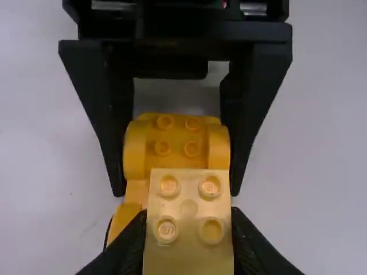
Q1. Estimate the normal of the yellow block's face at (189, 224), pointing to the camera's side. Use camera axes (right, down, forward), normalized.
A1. [-0.03, -0.41, -0.91]

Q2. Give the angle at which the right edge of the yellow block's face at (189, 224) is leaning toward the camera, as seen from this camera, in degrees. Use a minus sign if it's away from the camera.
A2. 1

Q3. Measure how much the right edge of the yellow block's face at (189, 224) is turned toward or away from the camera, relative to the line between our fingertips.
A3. 0 degrees

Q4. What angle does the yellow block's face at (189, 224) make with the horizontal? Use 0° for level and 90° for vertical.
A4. 4 degrees

